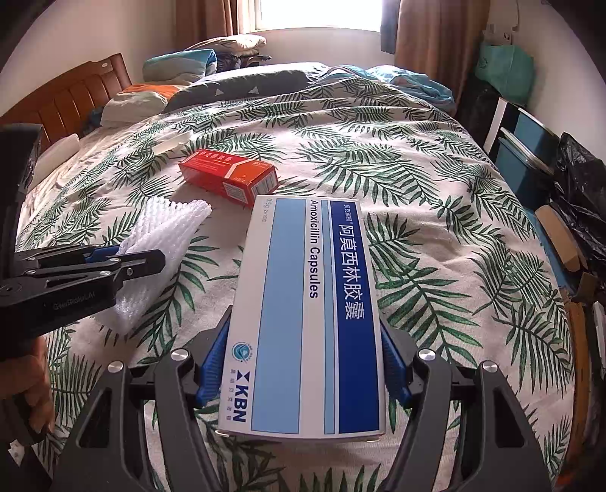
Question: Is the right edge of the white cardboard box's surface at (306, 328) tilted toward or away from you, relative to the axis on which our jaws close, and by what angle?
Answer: 0°

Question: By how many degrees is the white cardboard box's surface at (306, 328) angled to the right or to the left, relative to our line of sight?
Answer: right by 1°

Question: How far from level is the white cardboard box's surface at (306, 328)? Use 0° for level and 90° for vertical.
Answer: 4°

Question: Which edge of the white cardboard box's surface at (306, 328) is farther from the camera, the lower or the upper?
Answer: upper

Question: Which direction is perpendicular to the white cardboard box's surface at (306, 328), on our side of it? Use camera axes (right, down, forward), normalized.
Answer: x=0.01, y=-0.63, z=-0.78

